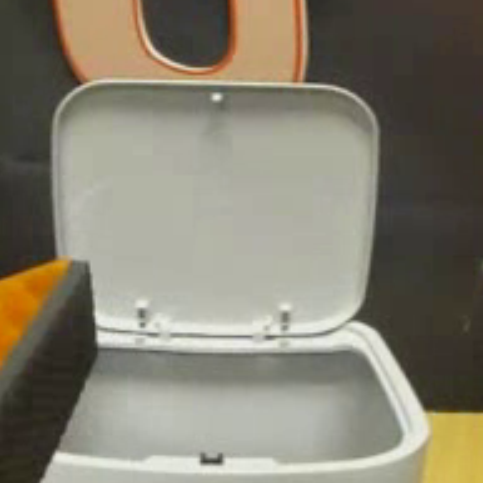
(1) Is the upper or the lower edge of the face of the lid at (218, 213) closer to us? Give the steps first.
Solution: Normal (right, down, forward): (0.04, 0.47, -0.88)
Result: The upper edge
